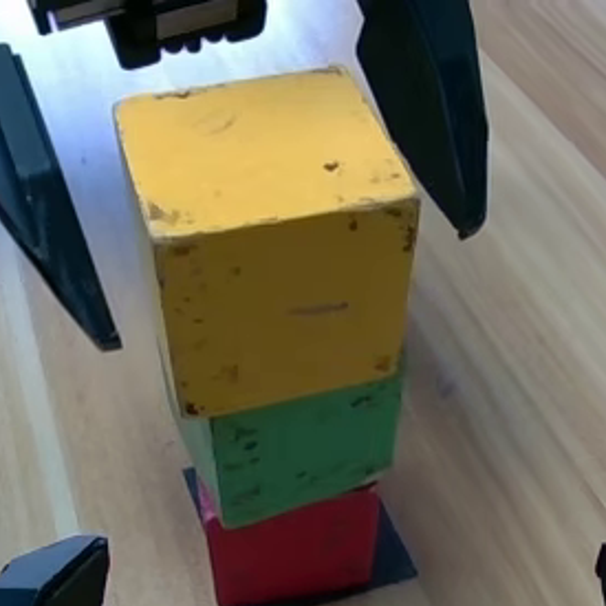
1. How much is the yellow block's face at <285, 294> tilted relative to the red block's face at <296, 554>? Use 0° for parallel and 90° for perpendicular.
5°
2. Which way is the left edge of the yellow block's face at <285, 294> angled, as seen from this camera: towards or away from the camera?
Towards the camera
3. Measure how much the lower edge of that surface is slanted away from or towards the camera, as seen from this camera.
Away from the camera by 39°
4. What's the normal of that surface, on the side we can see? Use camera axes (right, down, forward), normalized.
(0.30, 0.61, -0.73)
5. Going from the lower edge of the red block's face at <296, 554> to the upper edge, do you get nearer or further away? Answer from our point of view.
Nearer
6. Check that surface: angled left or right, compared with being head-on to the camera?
Right
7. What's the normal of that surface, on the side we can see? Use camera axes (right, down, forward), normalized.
(0.21, 0.61, -0.77)
